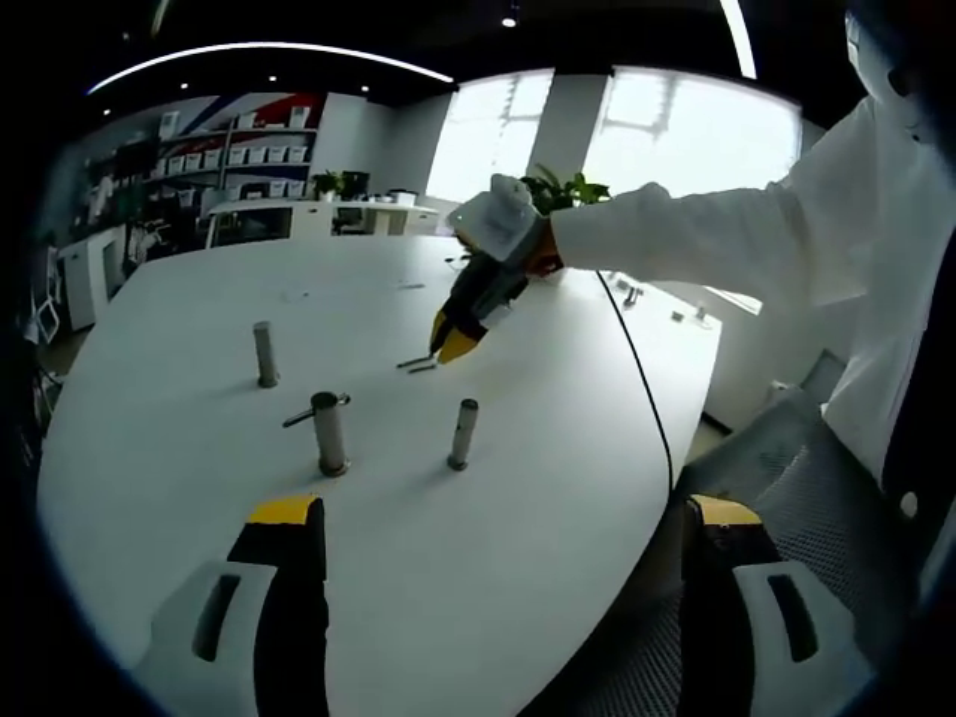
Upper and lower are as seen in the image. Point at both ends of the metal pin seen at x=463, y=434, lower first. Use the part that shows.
x=454, y=469 and x=472, y=399

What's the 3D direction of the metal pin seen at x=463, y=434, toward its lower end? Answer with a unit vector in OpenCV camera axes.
[-0.21, 0.85, 0.48]

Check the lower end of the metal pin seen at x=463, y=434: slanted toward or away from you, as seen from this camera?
away

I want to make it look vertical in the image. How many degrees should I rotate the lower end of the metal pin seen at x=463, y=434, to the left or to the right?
turn it 14° right

